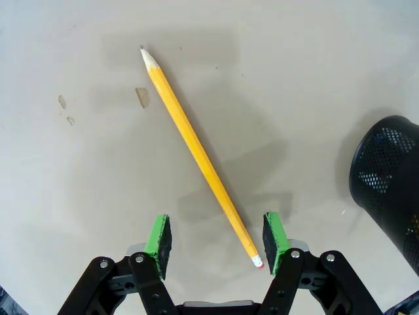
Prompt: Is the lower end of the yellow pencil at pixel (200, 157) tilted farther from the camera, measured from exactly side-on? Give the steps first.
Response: Ends: lower (261, 268); upper (141, 46)
Axis, upper to lower (right, down, forward): x=0.44, y=0.84, z=0.31
Result: Yes.

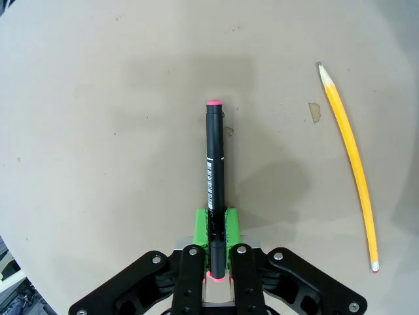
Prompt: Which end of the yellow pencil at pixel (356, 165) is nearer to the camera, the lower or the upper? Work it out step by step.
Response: Ends: upper (318, 62); lower (375, 273)
Axis, lower to upper (right, down, forward): x=-0.46, y=-0.87, z=-0.19
Result: Upper.

